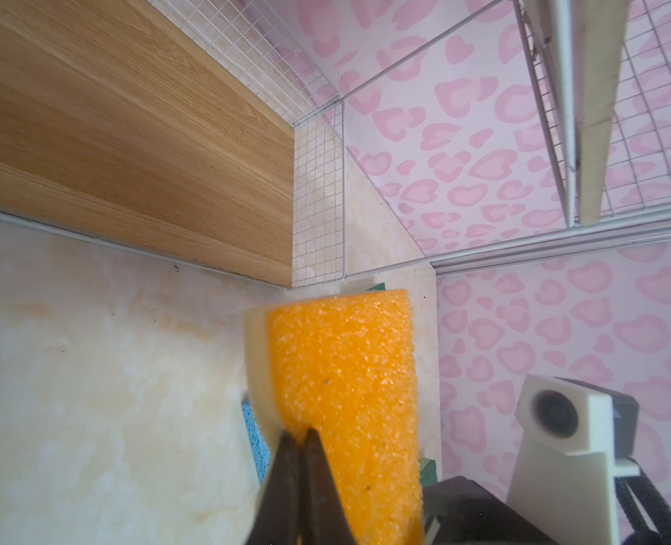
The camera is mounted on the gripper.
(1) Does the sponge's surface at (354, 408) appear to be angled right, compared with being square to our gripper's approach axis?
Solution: yes
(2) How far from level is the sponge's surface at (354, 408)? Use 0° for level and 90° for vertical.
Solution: 21 degrees
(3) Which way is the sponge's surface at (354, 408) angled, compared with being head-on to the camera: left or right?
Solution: right
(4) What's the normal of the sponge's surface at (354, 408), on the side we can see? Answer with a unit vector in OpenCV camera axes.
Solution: (0.60, -0.07, -0.80)
